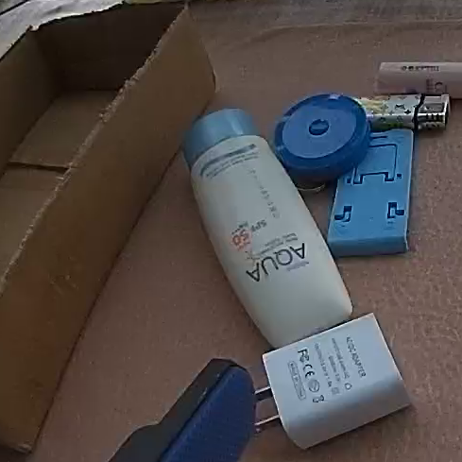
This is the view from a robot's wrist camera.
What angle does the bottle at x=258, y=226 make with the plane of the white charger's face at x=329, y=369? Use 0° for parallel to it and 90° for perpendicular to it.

4 deg.

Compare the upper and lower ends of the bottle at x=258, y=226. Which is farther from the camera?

The upper end.

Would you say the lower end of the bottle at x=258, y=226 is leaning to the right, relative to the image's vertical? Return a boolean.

True

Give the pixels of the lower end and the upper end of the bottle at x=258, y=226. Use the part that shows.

x=313, y=338 and x=210, y=112

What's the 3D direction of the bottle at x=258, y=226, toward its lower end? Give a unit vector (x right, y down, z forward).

x=0.29, y=0.70, z=-0.65

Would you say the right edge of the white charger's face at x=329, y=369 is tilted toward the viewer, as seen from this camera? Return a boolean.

True

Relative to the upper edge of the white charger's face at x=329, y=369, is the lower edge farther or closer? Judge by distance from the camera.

Closer.

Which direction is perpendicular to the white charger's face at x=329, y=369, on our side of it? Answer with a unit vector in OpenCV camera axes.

x=-0.36, y=-0.61, z=-0.71

